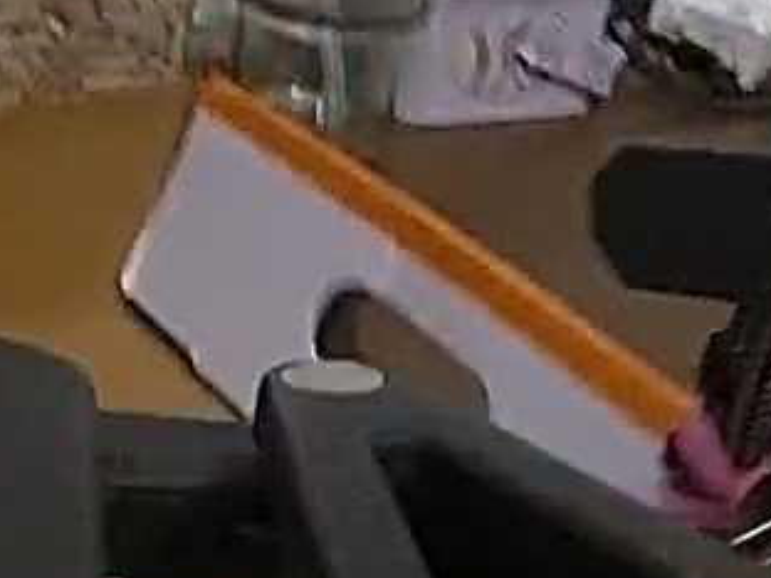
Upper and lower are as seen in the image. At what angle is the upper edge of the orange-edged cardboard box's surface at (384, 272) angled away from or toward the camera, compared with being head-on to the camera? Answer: Away from the camera by 6 degrees
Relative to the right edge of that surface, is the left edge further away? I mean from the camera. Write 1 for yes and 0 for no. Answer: 1
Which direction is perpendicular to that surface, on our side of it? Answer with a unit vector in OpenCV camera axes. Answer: [-0.69, -0.07, -0.72]
